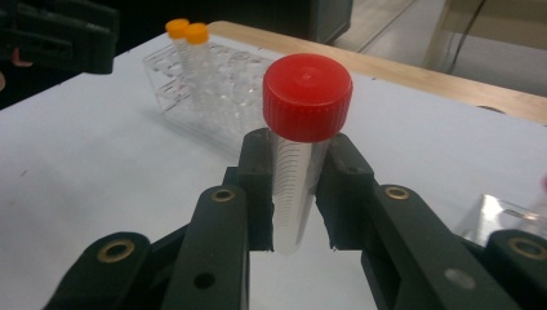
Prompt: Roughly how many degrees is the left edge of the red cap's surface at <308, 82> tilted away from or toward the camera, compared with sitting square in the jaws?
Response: Toward by 1 degree

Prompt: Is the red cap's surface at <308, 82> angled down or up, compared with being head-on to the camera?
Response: Up

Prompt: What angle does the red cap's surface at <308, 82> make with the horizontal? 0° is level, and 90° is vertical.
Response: 11 degrees

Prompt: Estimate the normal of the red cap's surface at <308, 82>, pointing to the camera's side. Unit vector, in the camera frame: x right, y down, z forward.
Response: x=0.02, y=-0.56, z=-0.83

